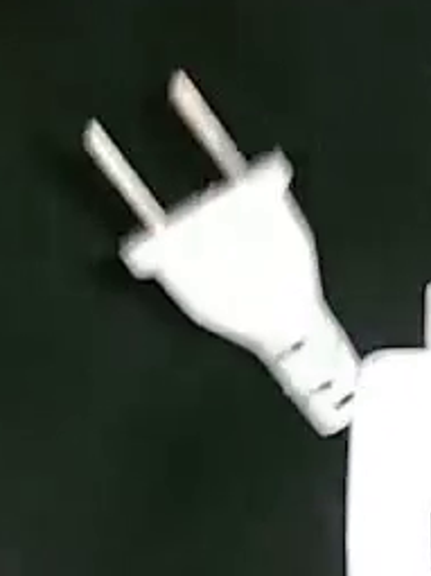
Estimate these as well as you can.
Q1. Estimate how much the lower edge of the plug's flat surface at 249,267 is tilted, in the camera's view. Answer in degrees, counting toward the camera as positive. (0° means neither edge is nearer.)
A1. -21

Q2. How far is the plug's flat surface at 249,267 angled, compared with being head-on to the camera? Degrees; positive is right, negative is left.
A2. 0

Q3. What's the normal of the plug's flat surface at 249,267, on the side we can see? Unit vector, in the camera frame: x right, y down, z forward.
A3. (-0.03, 0.37, -0.93)

